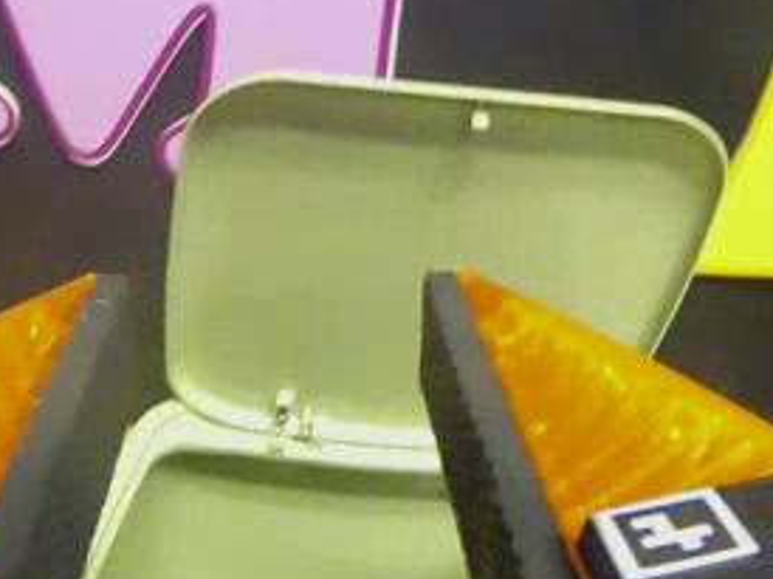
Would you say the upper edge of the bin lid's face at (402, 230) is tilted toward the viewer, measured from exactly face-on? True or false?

true

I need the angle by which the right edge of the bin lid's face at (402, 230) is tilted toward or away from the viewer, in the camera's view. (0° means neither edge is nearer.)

2 deg toward

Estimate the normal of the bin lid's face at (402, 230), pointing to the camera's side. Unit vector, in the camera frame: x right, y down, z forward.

(-0.04, 0.60, -0.80)

